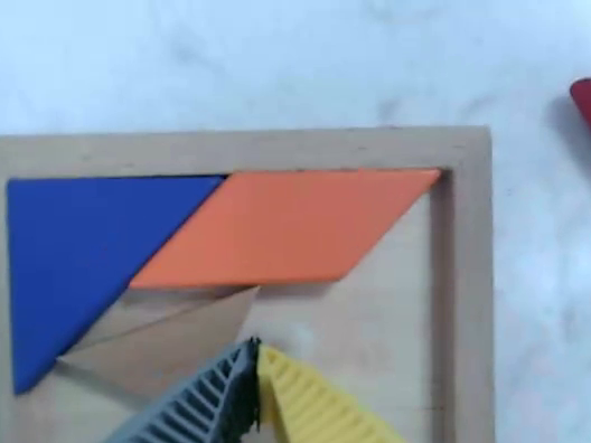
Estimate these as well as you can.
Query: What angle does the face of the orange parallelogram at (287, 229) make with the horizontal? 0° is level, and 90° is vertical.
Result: 0°
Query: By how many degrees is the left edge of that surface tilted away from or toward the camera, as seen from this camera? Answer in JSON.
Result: {"direction": "toward", "degrees": 3}
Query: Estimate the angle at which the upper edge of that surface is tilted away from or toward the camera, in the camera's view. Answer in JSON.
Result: {"direction": "away", "degrees": 5}
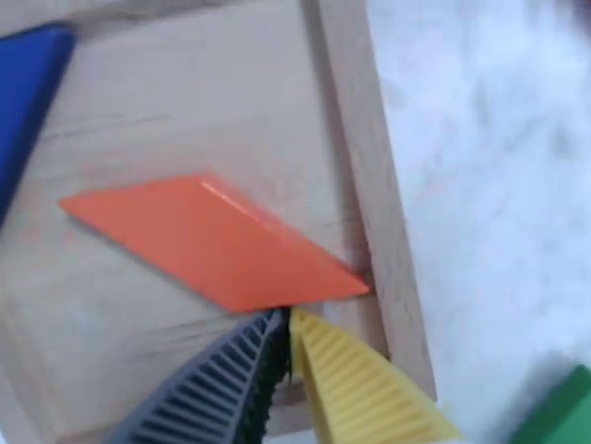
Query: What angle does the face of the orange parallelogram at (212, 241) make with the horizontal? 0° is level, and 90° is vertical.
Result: 3°
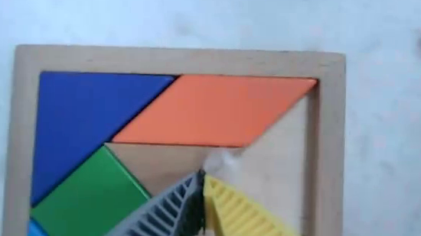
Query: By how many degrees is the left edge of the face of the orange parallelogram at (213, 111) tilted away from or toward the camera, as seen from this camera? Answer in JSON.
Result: {"direction": "away", "degrees": 2}
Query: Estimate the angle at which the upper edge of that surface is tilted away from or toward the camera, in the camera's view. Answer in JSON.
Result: {"direction": "away", "degrees": 8}
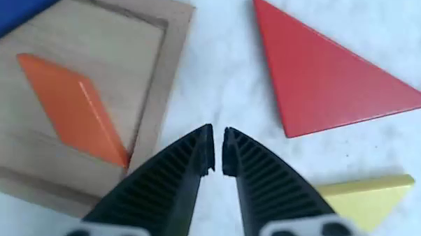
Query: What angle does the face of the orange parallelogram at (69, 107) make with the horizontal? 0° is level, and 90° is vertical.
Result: 6°
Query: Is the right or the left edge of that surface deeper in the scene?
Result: the left edge
